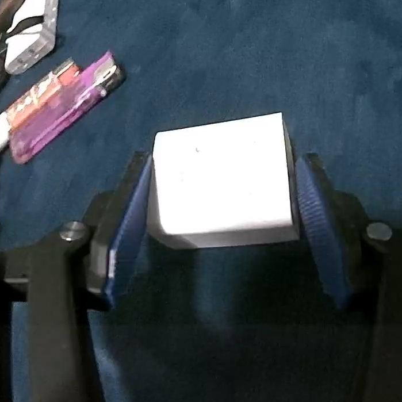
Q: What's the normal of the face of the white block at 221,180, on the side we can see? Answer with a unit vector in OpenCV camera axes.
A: [-0.32, -0.25, -0.91]
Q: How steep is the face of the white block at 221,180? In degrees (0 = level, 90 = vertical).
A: 1 degree.
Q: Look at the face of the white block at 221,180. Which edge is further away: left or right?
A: Left.
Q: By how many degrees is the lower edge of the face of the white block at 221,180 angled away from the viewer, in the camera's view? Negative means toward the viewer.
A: -18
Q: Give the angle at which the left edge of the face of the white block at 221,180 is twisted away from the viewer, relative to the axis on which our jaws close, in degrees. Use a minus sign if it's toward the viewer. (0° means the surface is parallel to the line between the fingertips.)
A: 16
